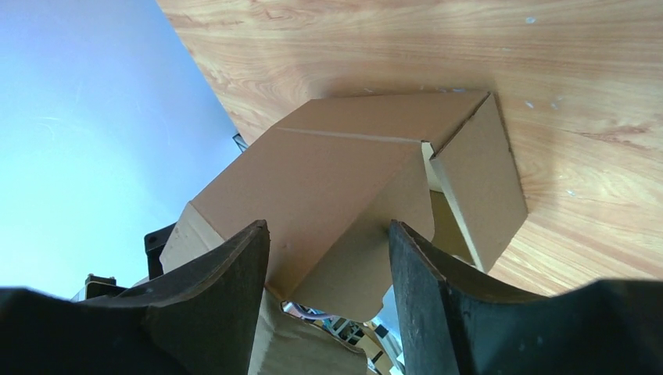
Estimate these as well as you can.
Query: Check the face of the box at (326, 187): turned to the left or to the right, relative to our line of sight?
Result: Left.
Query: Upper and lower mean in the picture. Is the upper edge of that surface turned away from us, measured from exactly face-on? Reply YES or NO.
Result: YES
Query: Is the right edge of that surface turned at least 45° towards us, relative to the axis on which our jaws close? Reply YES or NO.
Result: NO
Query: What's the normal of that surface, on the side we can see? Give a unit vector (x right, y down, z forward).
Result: (-0.43, -0.74, -0.52)
